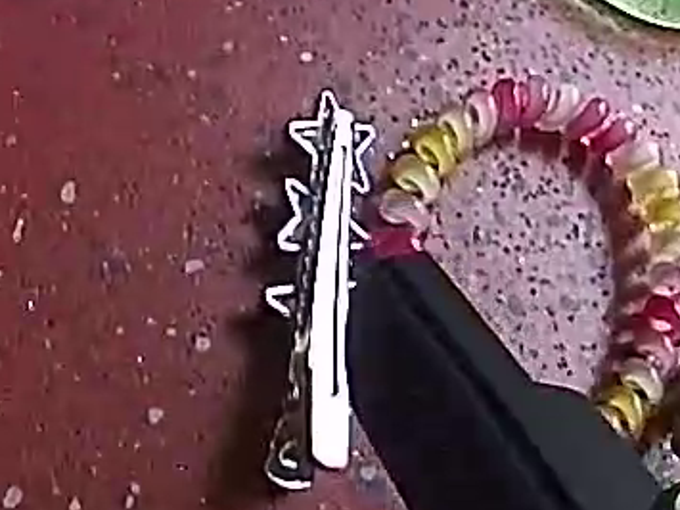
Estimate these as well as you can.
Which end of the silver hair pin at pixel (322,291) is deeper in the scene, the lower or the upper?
upper
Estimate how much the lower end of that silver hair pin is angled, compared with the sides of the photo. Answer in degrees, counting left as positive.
4
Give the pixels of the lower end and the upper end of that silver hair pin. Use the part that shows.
(304,490) and (330,91)
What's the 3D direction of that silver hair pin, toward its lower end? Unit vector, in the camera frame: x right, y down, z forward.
x=-0.02, y=0.85, z=-0.52
